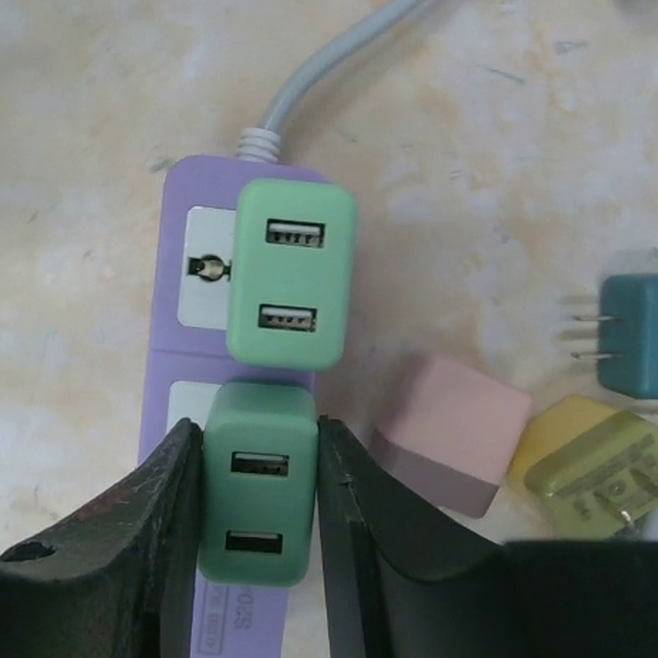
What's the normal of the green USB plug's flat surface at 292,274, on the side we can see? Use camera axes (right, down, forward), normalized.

(0.10, 0.09, -0.99)

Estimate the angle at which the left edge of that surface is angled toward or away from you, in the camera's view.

2 degrees toward

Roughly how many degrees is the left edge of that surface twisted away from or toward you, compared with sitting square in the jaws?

1 degree toward

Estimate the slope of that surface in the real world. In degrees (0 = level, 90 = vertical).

1 degree

